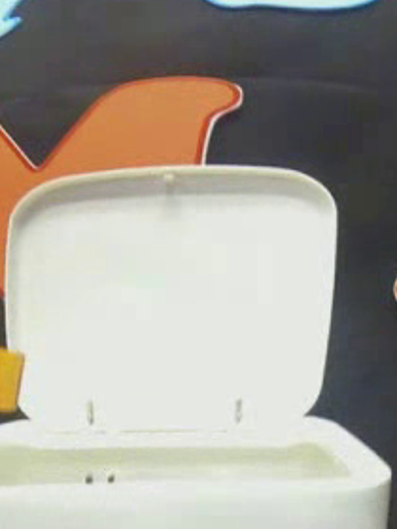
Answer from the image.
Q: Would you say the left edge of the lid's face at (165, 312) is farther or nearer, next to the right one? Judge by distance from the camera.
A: Farther
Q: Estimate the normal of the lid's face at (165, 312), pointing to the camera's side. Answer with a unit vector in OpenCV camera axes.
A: x=-0.10, y=-0.15, z=-0.98
